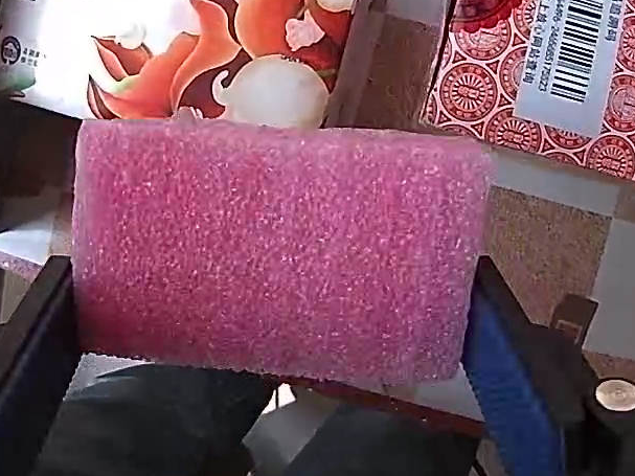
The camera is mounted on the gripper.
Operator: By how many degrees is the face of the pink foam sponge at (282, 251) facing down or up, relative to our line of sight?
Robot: 14° down.
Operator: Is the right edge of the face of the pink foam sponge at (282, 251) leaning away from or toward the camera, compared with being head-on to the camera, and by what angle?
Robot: 3° toward.
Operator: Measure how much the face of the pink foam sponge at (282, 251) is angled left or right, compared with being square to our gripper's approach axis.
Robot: 4° left.
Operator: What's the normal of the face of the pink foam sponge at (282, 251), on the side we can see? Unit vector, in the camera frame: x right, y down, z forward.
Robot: x=0.01, y=0.22, z=-0.98
